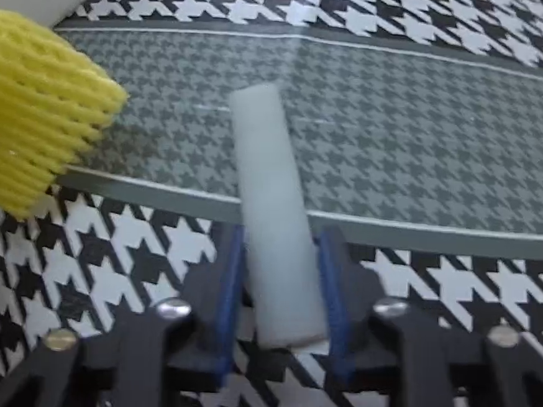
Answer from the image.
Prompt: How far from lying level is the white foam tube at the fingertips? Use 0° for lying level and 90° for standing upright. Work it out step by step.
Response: Ends: lower (297,345); upper (253,85)
Axis, upper to lower (right, down, forward): [0.15, 0.87, -0.48]
Up: [-0.05, -0.49, -0.87]
Result: 1°

